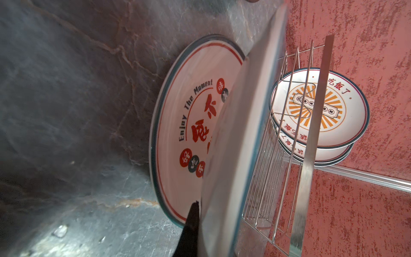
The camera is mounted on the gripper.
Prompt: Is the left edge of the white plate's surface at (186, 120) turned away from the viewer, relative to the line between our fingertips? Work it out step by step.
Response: Normal (right, down, forward): x=0.81, y=0.15, z=-0.56
Line between the fingertips: x=1.00, y=0.00, z=0.02
Result: no

